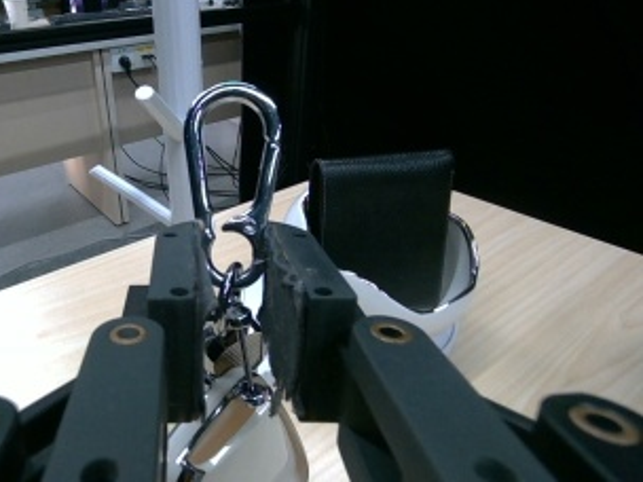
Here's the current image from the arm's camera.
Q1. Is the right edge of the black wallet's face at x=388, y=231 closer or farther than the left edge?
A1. Farther.

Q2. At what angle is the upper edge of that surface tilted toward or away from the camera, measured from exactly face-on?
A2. Toward by 17 deg.

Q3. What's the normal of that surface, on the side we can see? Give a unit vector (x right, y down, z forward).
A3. [0.37, 0.28, -0.88]

